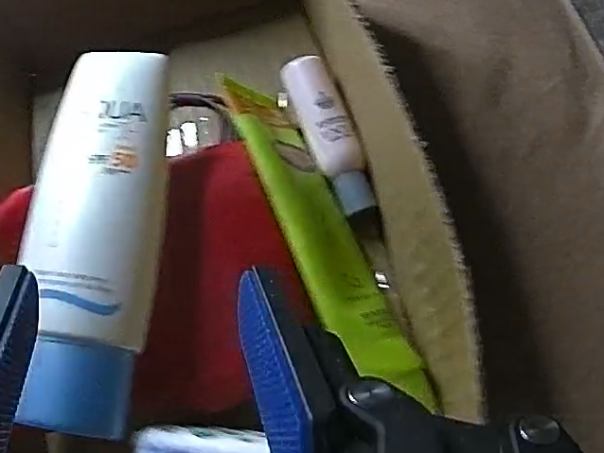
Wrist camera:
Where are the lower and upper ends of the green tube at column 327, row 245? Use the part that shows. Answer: column 412, row 423 and column 232, row 69
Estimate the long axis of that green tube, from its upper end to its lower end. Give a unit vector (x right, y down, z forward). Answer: x=0.44, y=0.84, z=-0.32
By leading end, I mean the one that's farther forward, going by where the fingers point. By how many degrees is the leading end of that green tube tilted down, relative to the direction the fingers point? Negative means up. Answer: -39
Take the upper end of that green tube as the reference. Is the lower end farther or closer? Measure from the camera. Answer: Closer
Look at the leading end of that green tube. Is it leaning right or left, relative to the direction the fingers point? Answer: Left
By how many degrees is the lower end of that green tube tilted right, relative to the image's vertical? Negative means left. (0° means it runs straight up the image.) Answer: 27
